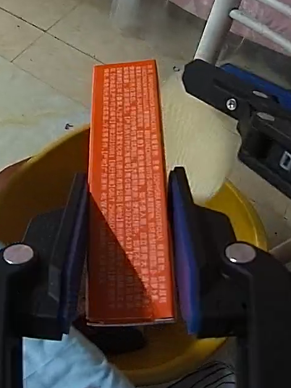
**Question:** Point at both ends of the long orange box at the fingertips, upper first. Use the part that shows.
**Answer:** [124, 61] and [132, 325]

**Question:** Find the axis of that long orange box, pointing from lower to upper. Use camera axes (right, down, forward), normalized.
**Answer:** [-0.05, -0.92, 0.40]

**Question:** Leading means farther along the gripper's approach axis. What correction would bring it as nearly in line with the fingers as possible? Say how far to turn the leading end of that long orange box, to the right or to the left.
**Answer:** Turn it 2 deg right

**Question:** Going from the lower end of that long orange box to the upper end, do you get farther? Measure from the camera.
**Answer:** Yes

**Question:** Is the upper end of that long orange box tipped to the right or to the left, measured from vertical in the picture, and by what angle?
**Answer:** 2 deg left

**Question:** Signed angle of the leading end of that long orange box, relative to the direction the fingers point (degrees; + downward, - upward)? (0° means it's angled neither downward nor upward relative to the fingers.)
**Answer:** -35

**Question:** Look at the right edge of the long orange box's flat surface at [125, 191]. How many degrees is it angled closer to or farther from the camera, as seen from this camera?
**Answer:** 8 deg closer

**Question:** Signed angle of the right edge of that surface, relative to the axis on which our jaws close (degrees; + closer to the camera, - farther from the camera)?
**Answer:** 8

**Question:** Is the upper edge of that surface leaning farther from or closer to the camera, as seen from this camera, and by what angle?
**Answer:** 24 deg farther

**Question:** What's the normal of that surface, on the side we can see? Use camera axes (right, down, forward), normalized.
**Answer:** [-0.08, -0.40, -0.91]

